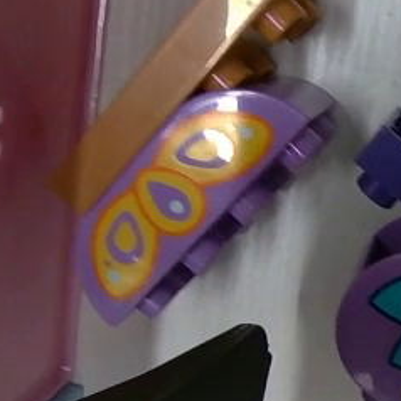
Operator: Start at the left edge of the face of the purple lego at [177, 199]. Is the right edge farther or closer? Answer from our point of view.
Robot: Closer
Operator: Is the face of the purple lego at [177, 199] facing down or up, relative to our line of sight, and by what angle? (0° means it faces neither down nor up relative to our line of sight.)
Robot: 16 degrees down
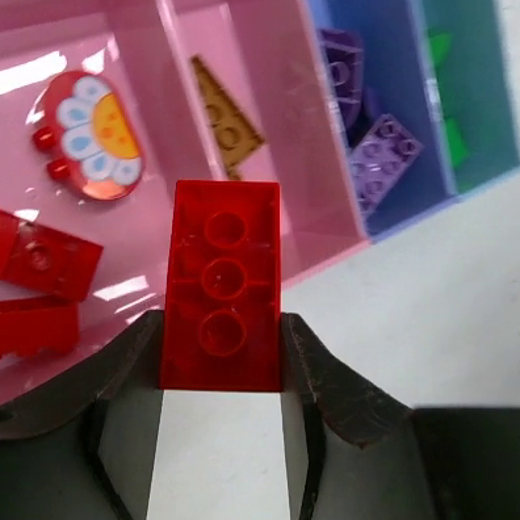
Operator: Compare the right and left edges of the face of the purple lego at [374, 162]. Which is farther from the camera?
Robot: Right
